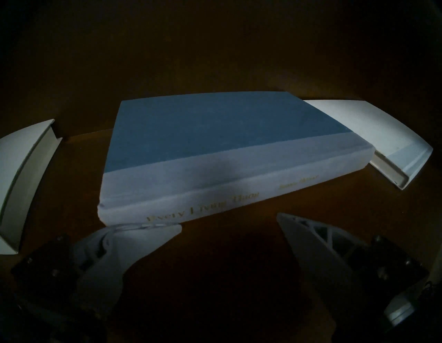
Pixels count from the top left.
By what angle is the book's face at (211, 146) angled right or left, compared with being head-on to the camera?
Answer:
4 degrees right
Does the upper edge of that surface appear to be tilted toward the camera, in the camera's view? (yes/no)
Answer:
no
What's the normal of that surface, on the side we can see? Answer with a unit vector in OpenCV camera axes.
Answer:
[0.08, -0.72, -0.69]
